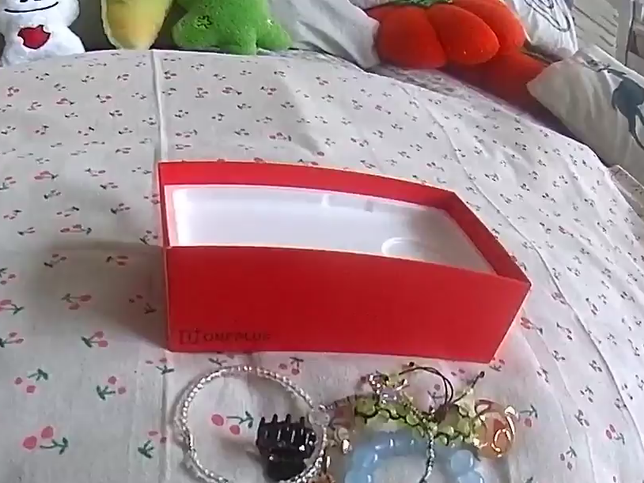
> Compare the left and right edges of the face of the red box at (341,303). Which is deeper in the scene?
The right edge
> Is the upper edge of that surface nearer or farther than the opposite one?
Nearer
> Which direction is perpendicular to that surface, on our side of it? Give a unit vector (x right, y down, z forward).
[0.26, 0.51, -0.82]
